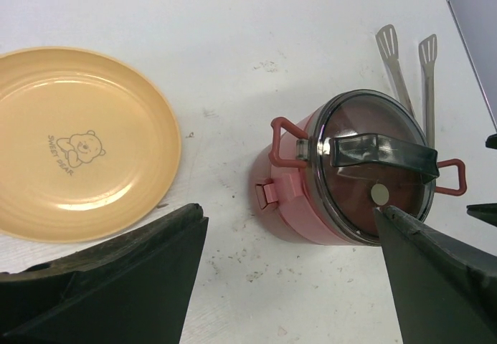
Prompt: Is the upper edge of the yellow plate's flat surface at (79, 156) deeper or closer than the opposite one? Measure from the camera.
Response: deeper

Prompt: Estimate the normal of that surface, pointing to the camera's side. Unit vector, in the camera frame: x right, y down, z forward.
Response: (0.31, -0.18, -0.93)

